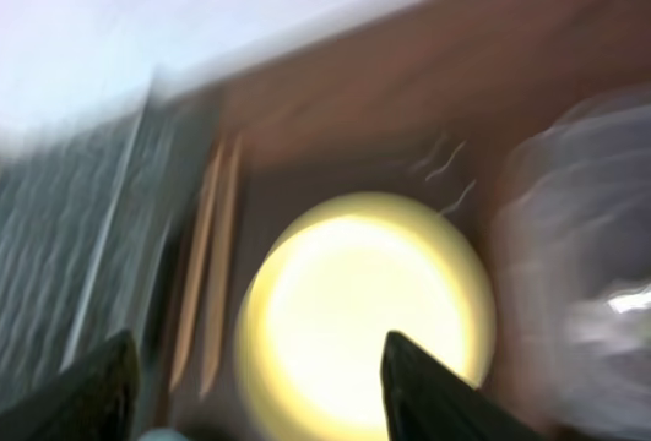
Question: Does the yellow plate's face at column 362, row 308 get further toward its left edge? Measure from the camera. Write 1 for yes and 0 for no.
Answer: 1

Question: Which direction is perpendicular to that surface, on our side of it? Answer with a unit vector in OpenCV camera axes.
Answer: (-0.47, -0.28, -0.84)

